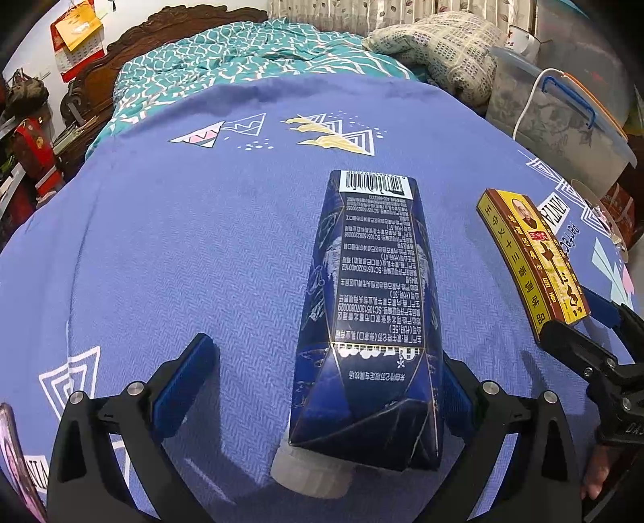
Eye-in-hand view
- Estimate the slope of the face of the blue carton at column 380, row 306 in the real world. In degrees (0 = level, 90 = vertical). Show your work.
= Normal (right, down, forward): x=-0.02, y=-0.57, z=-0.82
Up: x=0.01, y=-0.59, z=-0.80
Result: 3 deg
